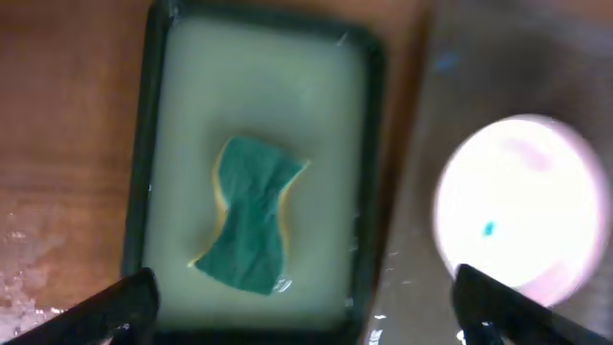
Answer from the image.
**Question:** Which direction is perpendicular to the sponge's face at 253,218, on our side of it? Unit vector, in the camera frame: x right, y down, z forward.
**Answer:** x=0.17, y=0.01, z=-0.98

